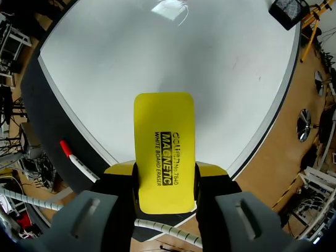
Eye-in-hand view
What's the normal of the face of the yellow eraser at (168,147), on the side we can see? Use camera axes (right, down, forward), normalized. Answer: (0.07, -0.07, -1.00)
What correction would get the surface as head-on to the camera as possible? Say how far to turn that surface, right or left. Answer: Turn it 5 deg left.
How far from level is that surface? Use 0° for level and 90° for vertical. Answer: 13 deg.
